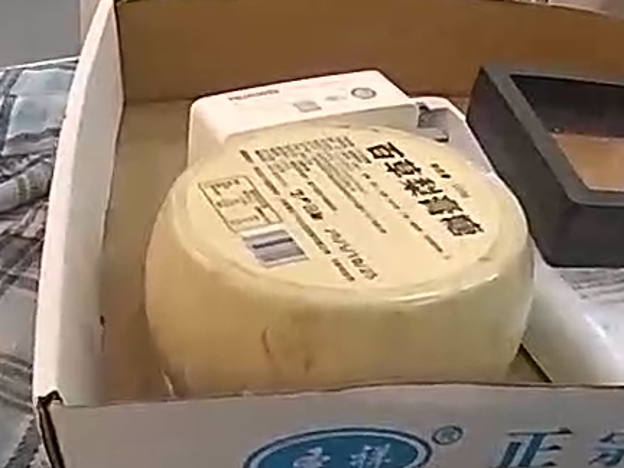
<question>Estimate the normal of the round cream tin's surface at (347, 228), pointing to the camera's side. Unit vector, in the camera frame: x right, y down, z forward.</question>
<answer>(0.07, -0.82, -0.56)</answer>
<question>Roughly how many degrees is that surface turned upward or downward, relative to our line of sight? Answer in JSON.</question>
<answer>{"direction": "up", "degrees": 56}</answer>
